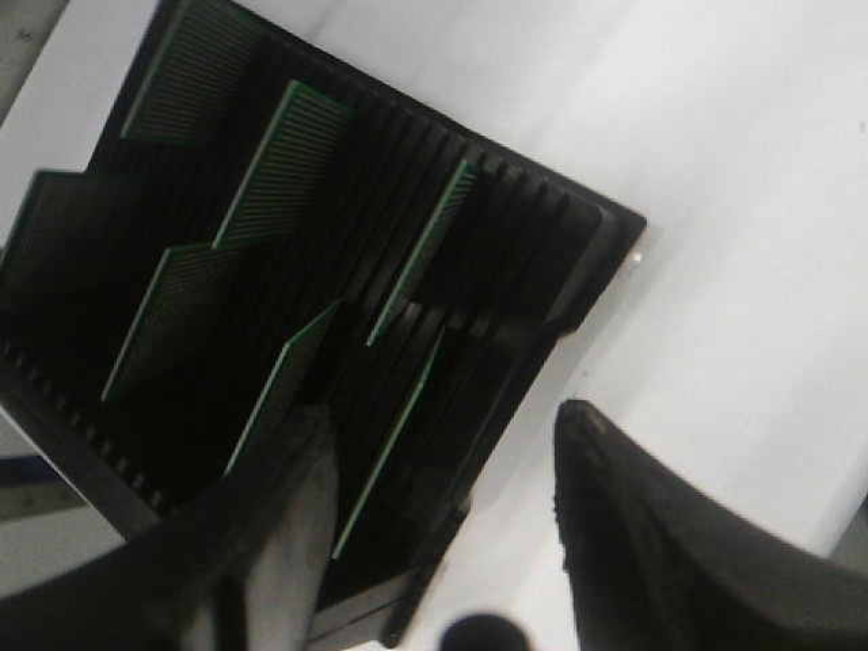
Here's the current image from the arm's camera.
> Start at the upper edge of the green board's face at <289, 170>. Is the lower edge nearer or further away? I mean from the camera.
Further away
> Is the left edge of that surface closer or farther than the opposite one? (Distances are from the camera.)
Closer
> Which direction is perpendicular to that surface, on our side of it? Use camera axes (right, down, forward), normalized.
(0.87, 0.49, -0.06)
